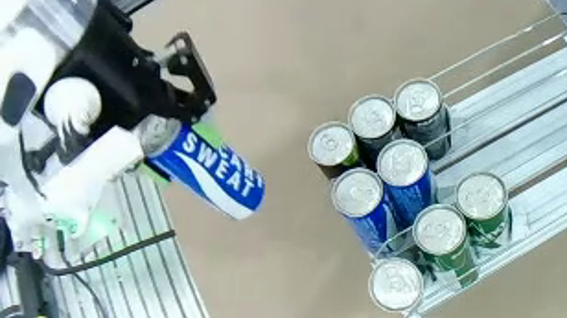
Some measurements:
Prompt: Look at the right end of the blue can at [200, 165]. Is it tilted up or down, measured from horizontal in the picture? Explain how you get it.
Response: Ends: right [260, 205]; left [141, 123]
Result: down

